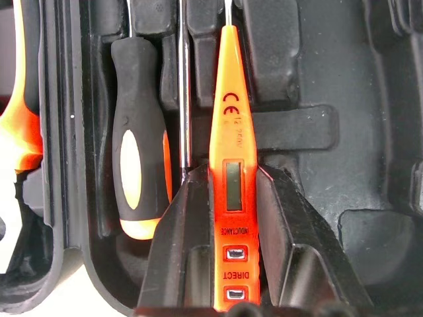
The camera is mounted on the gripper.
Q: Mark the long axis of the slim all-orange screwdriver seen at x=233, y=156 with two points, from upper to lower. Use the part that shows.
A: x=228, y=0 and x=238, y=311
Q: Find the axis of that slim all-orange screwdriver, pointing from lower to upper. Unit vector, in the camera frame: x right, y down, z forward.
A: [-0.02, -1.00, 0.09]
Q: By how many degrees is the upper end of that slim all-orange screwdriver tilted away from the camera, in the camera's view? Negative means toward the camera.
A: 7
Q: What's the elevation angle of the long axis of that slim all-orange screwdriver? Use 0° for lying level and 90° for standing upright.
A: 5°
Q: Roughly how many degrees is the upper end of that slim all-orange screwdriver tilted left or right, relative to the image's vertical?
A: 2° left
